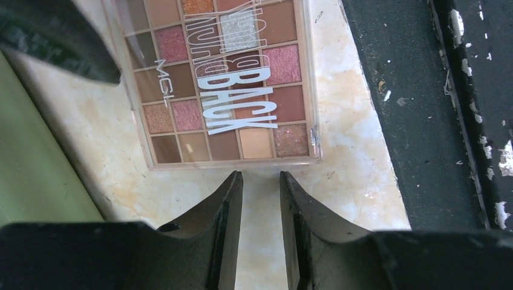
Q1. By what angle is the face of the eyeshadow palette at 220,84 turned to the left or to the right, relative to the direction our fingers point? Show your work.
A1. Normal (right, down, forward): x=-0.27, y=0.30, z=-0.92
Fingers: x=0.01, y=-0.76, z=0.65
Result: 17° to the left

